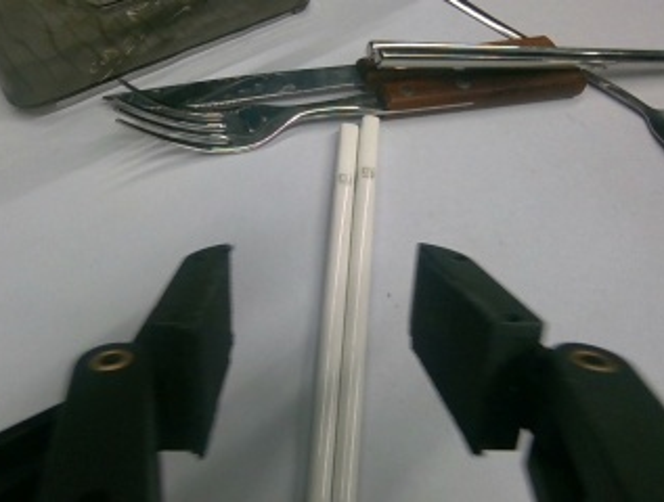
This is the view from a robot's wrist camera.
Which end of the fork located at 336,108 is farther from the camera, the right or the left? The right end.
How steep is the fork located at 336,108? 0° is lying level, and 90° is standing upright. 3°.
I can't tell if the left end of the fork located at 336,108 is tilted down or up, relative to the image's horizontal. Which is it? Down.
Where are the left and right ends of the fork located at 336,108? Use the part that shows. 121,143 and 584,70
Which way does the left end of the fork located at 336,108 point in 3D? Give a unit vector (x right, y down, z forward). (-0.95, 0.20, -0.24)
